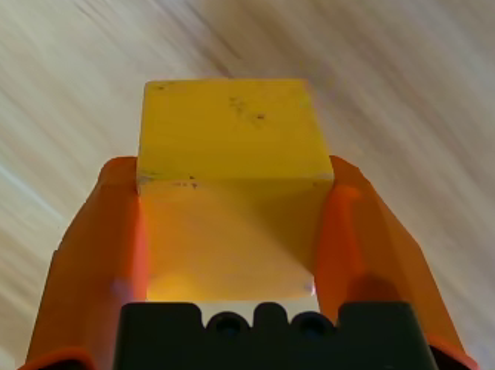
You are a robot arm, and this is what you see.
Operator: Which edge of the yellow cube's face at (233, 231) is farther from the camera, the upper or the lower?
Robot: lower
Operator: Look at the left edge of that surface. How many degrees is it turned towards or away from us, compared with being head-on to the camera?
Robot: 4 deg towards
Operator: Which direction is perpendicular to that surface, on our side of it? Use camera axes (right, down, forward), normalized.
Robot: x=0.06, y=0.68, z=-0.73
